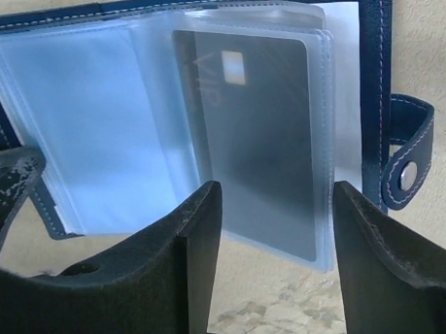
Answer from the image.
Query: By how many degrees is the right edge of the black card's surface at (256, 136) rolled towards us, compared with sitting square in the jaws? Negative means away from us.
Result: 24
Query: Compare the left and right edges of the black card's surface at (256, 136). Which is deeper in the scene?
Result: left
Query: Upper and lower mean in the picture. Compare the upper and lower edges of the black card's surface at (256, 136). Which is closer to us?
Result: upper
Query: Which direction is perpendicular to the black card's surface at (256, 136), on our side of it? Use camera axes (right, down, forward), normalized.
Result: [-0.50, 0.48, -0.72]
